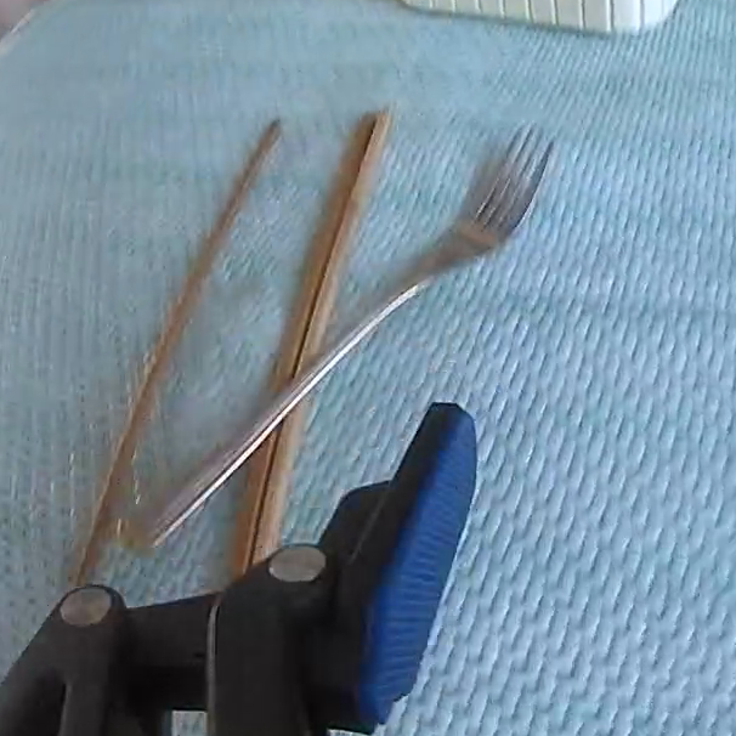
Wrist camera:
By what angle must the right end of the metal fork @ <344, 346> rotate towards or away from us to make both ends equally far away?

turn it 19 degrees towards us

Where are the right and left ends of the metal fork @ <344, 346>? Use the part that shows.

<557, 152> and <141, 545>

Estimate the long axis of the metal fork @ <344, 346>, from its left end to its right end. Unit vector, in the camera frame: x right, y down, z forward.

(0.69, -0.67, 0.28)

